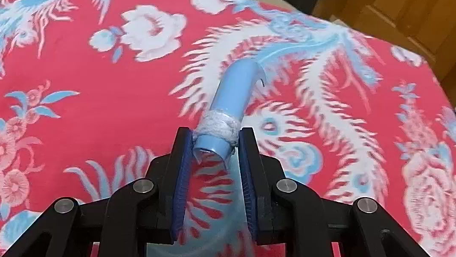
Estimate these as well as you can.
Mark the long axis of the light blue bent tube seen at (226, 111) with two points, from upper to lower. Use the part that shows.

(248, 57) and (203, 164)

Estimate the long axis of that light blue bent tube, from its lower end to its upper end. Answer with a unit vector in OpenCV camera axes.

(0.33, -0.83, 0.46)

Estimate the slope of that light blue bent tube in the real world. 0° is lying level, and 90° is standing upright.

7 deg.

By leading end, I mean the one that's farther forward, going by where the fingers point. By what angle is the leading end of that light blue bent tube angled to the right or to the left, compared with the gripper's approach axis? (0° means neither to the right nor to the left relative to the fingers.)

24 deg to the right.

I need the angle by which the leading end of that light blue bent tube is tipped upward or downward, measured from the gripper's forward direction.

33 deg upward.

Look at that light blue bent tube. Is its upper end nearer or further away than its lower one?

Further away.

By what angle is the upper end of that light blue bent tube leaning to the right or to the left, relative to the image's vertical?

23 deg to the right.

